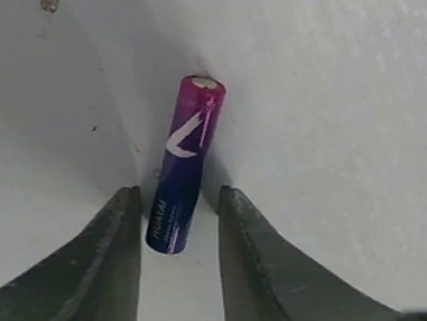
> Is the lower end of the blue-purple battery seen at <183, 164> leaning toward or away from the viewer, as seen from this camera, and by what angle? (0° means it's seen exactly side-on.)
23 degrees away from the viewer
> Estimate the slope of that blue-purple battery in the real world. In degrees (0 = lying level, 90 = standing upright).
2 degrees
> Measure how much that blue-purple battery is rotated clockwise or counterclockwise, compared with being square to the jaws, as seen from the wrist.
14 degrees clockwise
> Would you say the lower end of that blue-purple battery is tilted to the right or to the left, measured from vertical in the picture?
to the left
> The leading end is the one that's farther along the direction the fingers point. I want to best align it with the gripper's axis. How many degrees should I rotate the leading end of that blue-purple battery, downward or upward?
turn it 60 degrees downward
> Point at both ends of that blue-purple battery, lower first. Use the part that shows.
<163, 252> and <203, 76>
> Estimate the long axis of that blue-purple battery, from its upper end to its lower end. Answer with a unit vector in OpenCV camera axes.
x=-0.22, y=0.90, z=0.37
